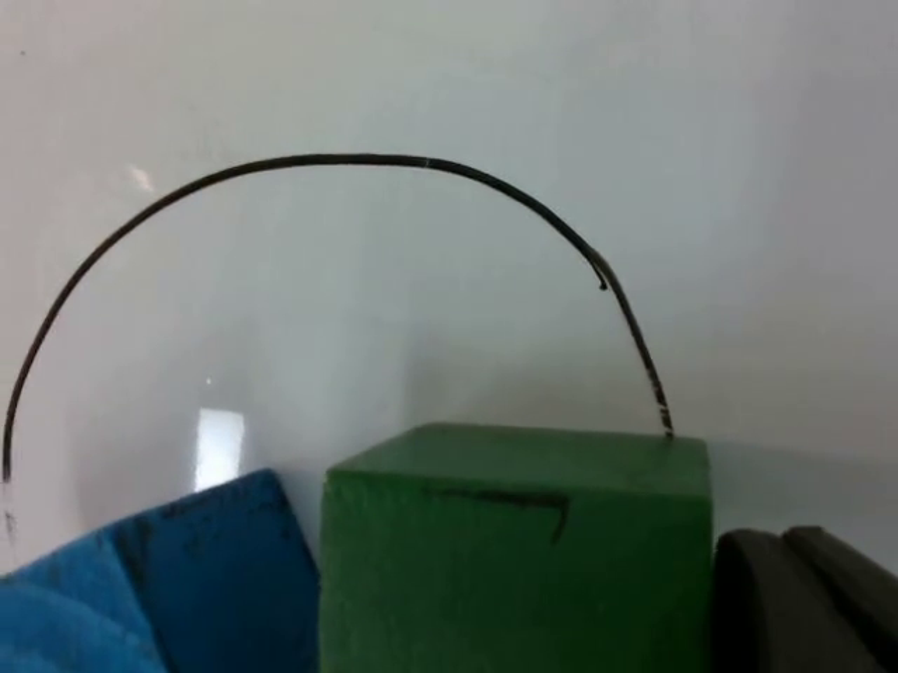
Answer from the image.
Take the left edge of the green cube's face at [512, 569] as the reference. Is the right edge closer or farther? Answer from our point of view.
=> closer
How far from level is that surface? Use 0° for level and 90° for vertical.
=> 8 degrees
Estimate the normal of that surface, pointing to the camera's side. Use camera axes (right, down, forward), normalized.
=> (-0.29, -0.14, -0.95)
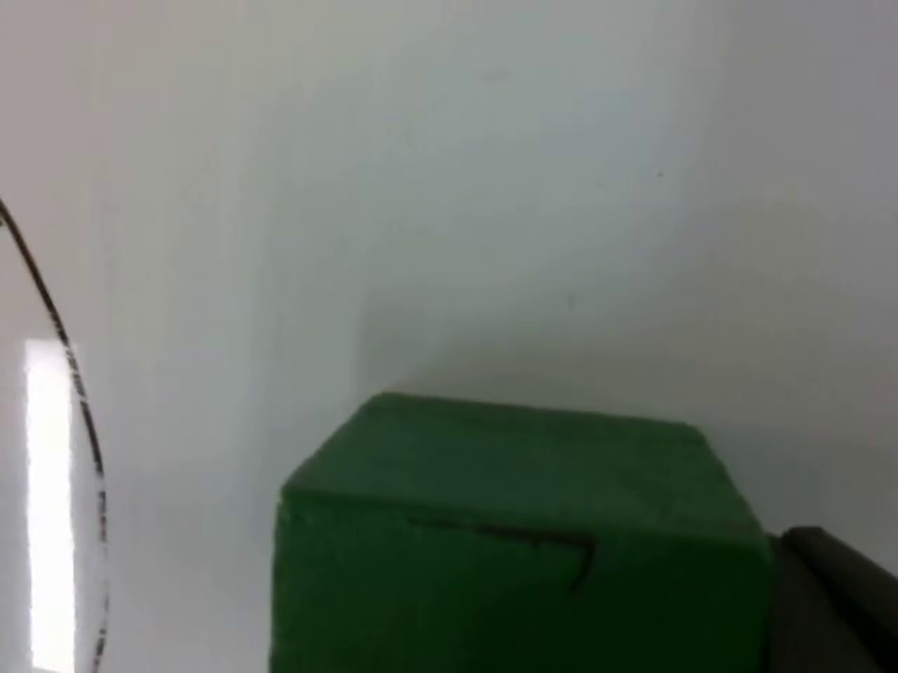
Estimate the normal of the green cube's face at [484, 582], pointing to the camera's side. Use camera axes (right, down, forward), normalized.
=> (-0.22, 0.13, -0.97)
